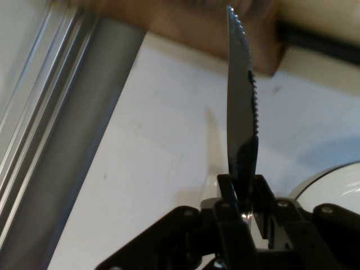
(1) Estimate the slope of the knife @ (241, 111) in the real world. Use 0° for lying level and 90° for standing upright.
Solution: 23 degrees
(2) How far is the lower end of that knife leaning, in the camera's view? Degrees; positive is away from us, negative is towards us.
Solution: 11
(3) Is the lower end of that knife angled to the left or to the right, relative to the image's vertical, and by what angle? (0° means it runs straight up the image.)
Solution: 1 degree to the right
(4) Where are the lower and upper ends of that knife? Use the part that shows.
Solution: (243, 212) and (239, 5)
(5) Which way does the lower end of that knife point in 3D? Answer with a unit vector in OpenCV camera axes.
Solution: (0.06, 0.97, 0.23)
